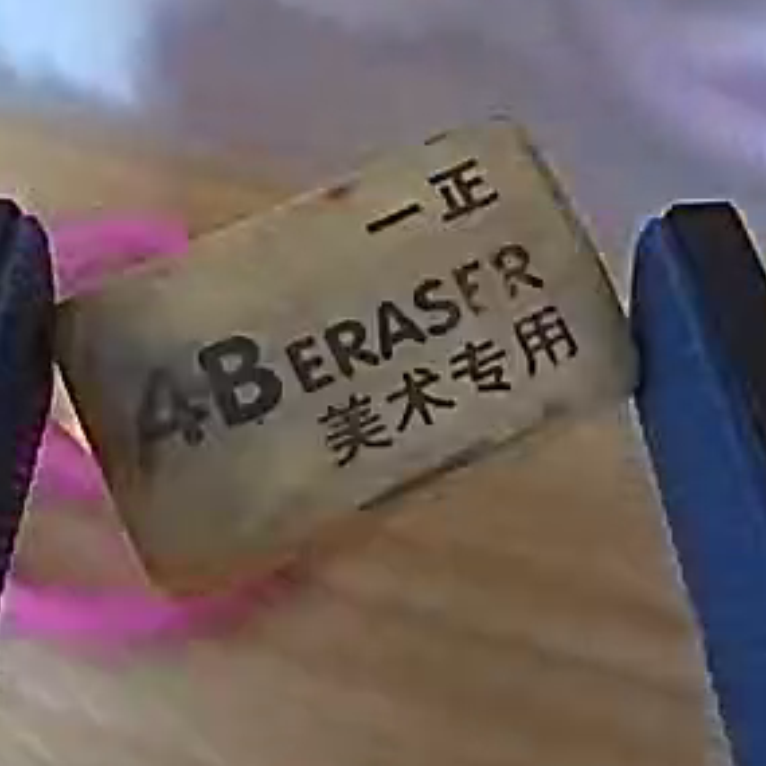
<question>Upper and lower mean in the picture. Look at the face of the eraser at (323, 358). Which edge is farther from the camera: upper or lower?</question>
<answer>upper</answer>
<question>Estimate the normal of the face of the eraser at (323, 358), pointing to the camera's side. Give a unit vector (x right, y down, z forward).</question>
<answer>[0.09, -0.14, -0.99]</answer>
